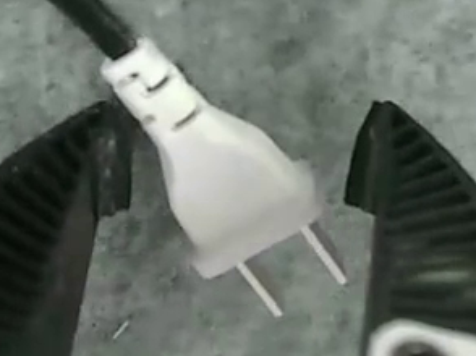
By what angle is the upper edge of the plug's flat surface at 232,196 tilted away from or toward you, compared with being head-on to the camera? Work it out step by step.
Normal (right, down, forward): (0.20, 0.52, -0.83)
Result: toward me by 33 deg

